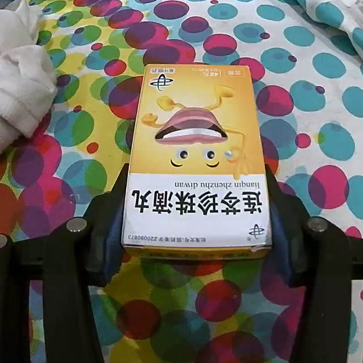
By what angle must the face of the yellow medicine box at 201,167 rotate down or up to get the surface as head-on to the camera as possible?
Turn it 24° down.
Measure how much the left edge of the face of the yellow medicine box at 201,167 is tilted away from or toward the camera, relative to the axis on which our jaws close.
1° toward.
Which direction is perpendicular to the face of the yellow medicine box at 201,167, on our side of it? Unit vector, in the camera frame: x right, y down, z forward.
x=-0.03, y=-0.36, z=-0.93
